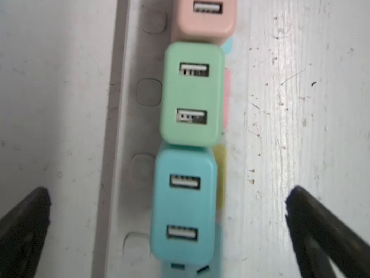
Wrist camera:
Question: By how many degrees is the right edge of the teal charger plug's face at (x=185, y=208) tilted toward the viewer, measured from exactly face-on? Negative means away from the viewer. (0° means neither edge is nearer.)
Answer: 0

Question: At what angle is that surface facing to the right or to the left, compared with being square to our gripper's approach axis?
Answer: To the left by 5°.

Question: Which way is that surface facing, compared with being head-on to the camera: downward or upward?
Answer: Downward.

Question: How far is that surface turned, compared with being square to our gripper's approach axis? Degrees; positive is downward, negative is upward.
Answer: -33

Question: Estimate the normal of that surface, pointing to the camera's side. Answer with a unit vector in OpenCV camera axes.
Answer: x=0.00, y=0.18, z=-0.98

